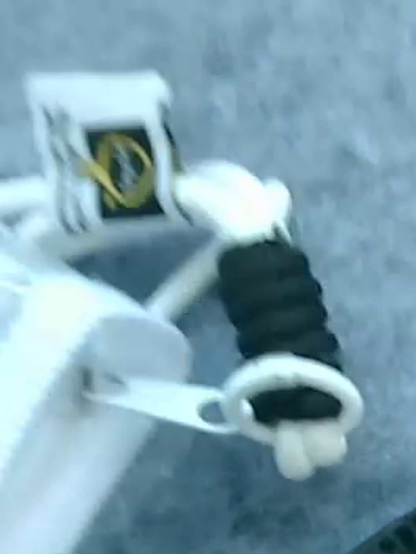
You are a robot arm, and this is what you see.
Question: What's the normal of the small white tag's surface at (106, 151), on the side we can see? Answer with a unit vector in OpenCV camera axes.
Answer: x=-0.55, y=0.22, z=-0.81

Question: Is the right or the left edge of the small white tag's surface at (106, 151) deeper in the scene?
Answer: Left

